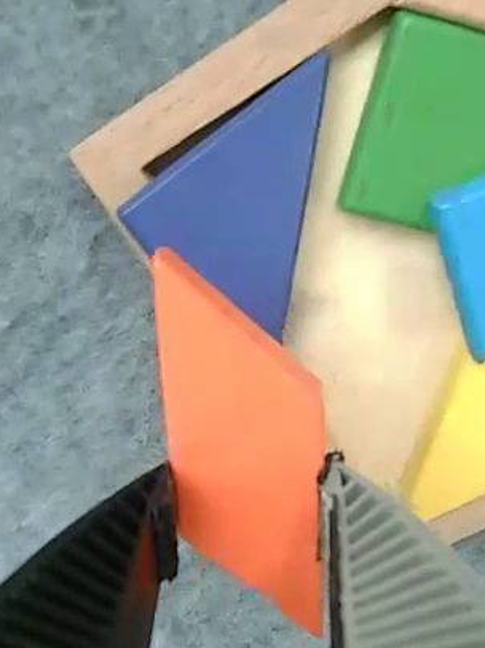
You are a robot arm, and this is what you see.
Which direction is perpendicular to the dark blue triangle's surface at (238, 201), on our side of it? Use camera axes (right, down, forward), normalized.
x=0.16, y=0.30, z=-0.94
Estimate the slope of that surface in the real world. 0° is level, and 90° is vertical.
9 degrees
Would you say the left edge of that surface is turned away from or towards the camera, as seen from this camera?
towards
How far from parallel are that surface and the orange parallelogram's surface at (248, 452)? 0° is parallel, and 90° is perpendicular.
24 degrees
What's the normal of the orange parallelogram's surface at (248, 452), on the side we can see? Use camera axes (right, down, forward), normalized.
x=-0.26, y=0.32, z=-0.91
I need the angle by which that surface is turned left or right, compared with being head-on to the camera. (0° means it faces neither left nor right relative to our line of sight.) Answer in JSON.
{"direction": "left", "degrees": 17}
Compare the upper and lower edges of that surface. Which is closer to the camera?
the upper edge
